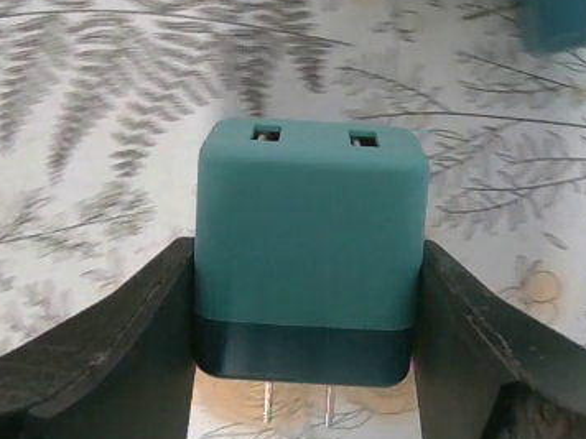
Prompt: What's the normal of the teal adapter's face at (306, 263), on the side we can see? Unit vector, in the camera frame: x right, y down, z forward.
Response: x=-0.05, y=0.29, z=-0.96

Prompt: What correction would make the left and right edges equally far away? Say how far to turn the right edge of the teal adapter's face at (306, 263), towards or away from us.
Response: Turn it away from us by 2°.

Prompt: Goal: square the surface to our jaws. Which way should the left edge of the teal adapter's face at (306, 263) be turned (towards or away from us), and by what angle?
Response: Turn it towards us by 1°.

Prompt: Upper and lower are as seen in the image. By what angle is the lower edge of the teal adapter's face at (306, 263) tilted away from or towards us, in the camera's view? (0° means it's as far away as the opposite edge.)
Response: Away from us by 20°.

